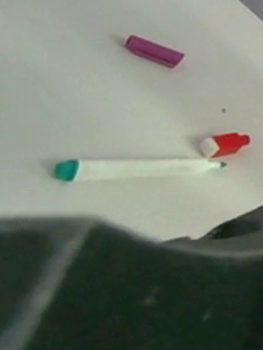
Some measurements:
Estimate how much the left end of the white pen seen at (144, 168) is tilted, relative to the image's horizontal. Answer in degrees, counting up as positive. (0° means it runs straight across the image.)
-2
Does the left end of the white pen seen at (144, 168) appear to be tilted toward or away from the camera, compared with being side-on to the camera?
toward
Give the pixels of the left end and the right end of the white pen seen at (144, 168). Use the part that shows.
(54, 171) and (224, 165)
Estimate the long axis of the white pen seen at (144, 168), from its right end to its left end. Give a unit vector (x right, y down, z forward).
(-0.84, -0.01, -0.55)
